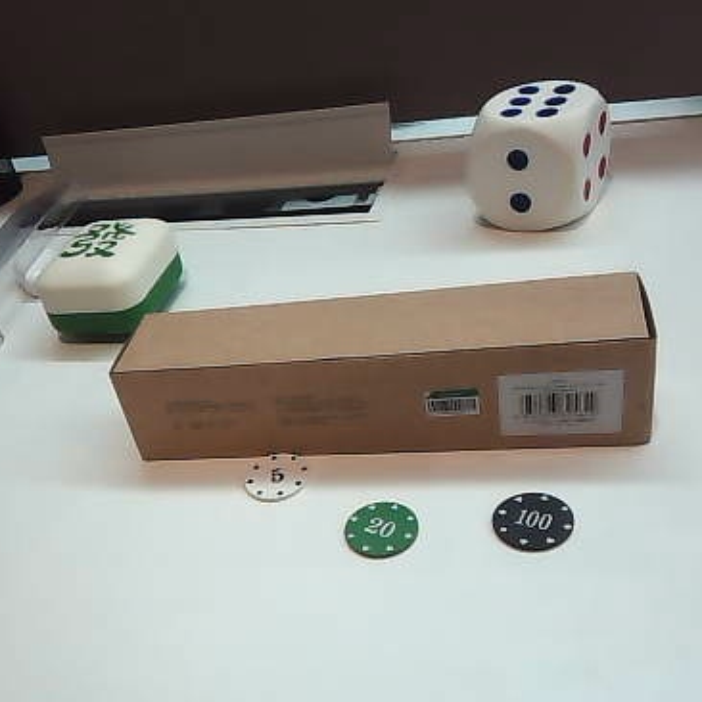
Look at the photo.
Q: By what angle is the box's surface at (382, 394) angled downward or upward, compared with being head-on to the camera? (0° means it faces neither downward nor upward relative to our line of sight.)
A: 36 deg down
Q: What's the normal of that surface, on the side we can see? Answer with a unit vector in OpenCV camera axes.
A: x=-0.13, y=0.54, z=-0.83
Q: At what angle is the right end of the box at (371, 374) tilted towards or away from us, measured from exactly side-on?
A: 10 deg towards
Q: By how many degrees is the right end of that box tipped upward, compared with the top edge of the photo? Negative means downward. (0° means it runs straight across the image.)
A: 3
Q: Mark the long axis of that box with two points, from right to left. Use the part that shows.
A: (655, 360) and (112, 386)
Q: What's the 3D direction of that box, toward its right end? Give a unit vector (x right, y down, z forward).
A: x=0.98, y=-0.05, z=-0.18
